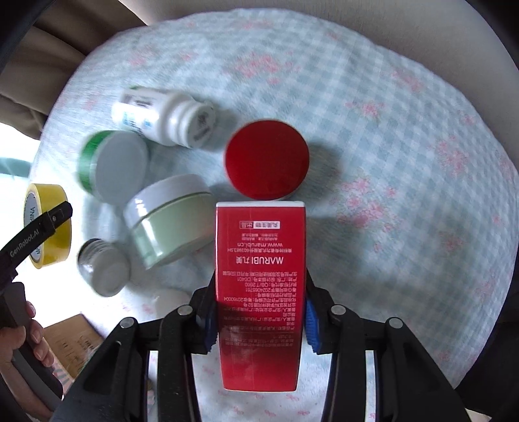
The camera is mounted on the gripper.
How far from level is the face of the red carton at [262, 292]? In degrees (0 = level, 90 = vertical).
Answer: 8°
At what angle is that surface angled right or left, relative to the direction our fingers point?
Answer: left by 4°
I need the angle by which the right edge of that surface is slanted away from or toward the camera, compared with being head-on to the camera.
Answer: toward by 3°
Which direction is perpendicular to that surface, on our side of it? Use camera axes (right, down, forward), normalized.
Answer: x=-0.06, y=-0.16, z=-0.99
